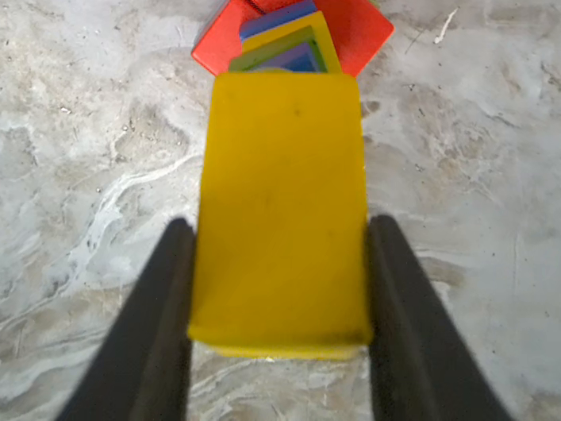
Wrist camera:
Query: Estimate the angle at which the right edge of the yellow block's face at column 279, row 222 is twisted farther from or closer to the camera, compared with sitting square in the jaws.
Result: 1° closer.
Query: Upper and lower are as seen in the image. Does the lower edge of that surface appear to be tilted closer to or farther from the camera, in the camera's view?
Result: Closer.
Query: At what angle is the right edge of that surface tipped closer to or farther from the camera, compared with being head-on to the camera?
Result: 0°.
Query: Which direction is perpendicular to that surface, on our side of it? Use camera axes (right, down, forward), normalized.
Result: (-0.01, -0.23, -0.97)
